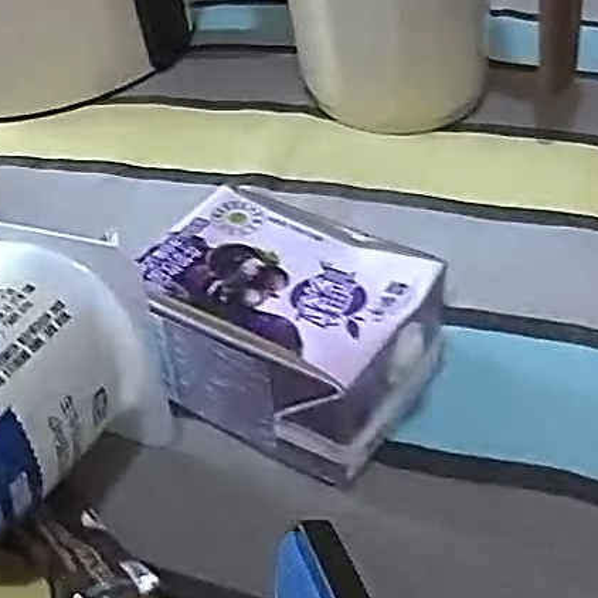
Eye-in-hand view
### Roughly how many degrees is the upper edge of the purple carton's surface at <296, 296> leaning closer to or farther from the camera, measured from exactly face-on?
Farther from the camera by 51°

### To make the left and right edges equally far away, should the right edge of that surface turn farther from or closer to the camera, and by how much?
Turn it farther from the camera by 2°

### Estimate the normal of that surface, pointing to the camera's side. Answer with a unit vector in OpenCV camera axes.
x=-0.02, y=-0.77, z=-0.64

